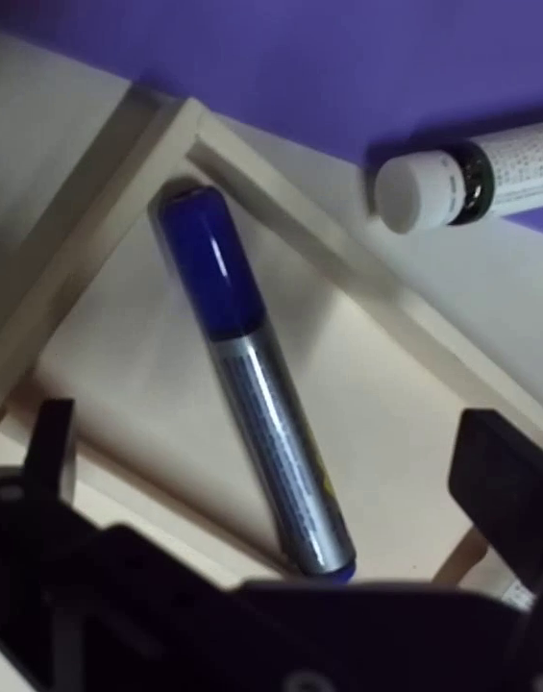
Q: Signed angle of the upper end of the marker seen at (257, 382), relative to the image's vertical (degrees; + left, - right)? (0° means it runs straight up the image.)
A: 21
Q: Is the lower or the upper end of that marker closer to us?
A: upper
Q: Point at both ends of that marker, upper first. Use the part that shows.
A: (184, 191) and (334, 586)
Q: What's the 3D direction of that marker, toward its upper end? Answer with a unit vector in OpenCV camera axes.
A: x=-0.31, y=-0.87, z=-0.38
